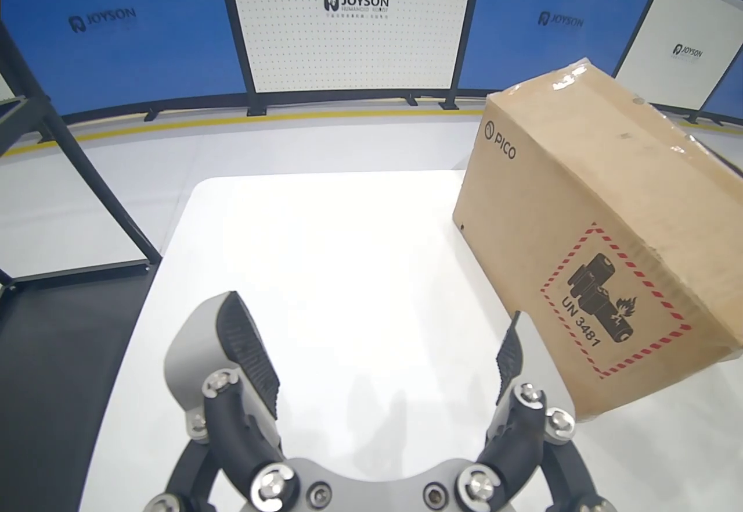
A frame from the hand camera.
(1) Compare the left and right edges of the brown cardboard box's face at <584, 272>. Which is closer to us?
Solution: right
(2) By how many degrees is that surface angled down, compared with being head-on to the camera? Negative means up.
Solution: 12
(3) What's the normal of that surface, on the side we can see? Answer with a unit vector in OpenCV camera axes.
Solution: [-0.97, 0.17, -0.17]
